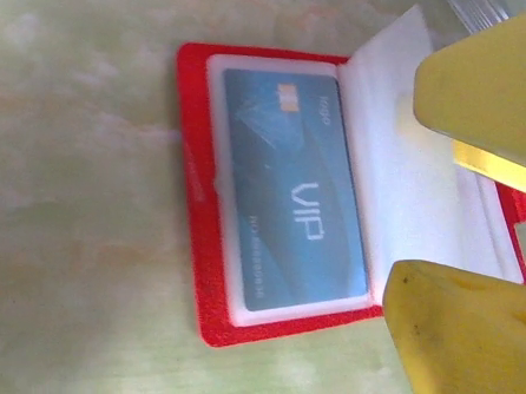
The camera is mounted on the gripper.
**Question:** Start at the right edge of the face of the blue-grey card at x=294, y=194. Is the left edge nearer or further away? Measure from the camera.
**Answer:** nearer

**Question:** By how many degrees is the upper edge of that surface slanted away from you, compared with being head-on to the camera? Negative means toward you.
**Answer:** 7

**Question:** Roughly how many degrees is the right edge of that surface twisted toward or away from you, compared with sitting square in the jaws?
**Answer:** 19 deg away

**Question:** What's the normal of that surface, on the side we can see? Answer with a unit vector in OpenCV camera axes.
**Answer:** (0.53, -0.09, -0.85)

